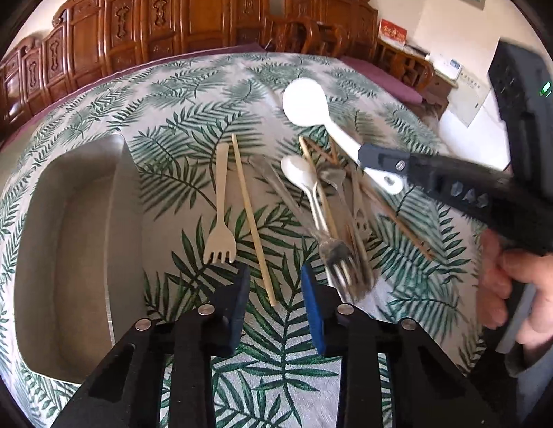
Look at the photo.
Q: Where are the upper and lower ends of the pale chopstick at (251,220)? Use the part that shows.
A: (232,134) and (274,306)
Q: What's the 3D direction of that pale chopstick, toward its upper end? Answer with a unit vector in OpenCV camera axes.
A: x=-0.26, y=-0.82, z=0.50
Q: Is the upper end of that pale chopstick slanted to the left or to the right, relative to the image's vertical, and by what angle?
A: 14° left
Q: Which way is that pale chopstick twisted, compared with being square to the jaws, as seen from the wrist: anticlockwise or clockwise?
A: Anticlockwise
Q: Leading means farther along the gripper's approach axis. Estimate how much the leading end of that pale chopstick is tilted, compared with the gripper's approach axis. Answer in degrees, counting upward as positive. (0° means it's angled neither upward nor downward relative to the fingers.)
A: 44
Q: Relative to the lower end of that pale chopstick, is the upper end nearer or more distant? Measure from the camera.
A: More distant
